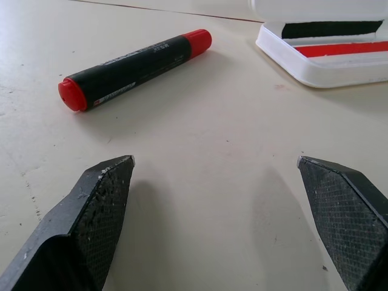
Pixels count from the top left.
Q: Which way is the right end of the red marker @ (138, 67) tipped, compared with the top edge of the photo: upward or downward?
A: up
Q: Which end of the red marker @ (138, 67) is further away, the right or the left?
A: the right end
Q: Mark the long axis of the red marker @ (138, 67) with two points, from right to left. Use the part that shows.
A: (211, 37) and (62, 99)
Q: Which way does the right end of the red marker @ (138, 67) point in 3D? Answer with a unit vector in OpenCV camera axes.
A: x=0.63, y=-0.51, z=0.58
